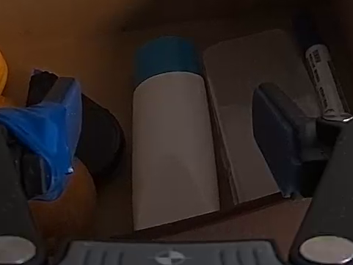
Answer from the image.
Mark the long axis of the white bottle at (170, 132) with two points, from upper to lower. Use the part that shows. (163, 36) and (177, 227)
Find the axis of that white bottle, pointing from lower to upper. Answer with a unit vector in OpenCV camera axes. (-0.07, -0.80, 0.60)
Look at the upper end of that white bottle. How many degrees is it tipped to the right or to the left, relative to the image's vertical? Left by 4°
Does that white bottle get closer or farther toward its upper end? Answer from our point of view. Farther
